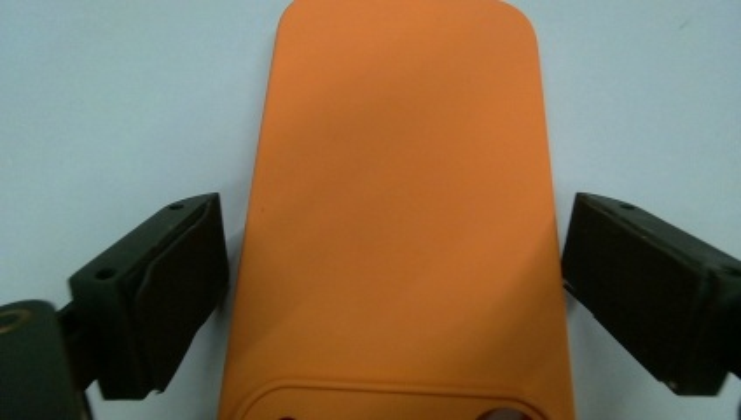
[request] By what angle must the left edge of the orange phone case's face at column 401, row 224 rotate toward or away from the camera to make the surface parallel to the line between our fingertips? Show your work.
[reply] Normal (right, down, forward): [0.01, -0.30, -0.96]
Line between the fingertips: [1.00, 0.00, 0.00]
Result: 0°
